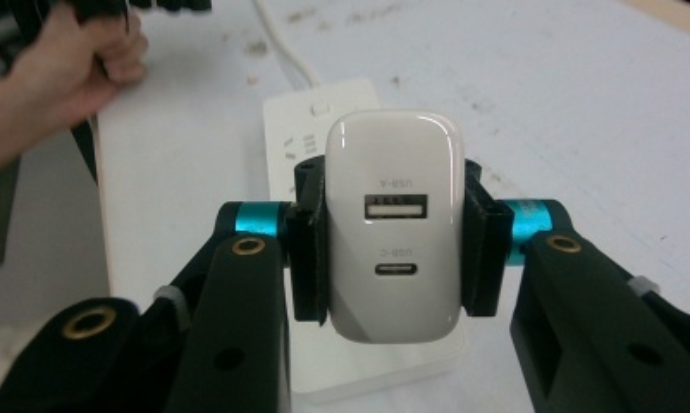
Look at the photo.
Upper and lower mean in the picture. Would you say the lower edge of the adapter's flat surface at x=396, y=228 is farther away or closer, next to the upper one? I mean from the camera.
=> Farther away.
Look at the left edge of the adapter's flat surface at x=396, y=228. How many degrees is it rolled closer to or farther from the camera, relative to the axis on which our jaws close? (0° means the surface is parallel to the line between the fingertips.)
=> 3 deg farther.
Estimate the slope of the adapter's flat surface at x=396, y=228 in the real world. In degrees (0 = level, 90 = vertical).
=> 42 deg.
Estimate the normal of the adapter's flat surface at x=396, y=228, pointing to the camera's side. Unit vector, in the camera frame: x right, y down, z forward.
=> (-0.07, 0.10, -0.99)
